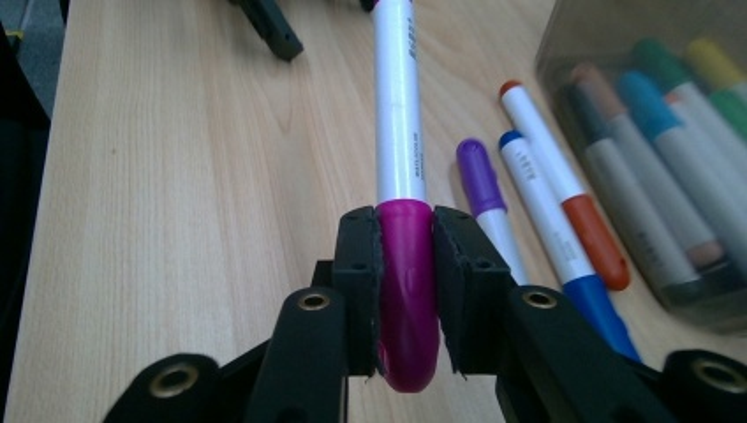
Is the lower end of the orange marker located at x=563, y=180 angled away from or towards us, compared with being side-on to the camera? Towards us.
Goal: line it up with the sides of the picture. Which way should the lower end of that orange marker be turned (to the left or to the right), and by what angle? Turn it 29° to the left.
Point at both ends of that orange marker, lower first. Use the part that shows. x=623, y=288 and x=507, y=81
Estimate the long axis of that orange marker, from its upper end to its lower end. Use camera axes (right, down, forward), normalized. x=0.19, y=0.84, z=-0.51
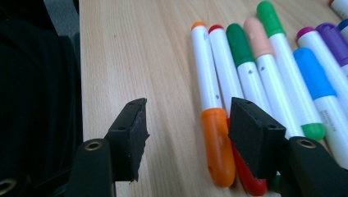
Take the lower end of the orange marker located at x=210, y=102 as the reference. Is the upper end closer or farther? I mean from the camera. Farther.
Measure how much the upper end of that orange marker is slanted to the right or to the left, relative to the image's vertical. 10° to the left.
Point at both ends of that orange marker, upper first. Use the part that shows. x=196, y=22 and x=225, y=186
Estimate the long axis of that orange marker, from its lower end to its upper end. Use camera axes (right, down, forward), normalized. x=-0.06, y=-0.88, z=0.47
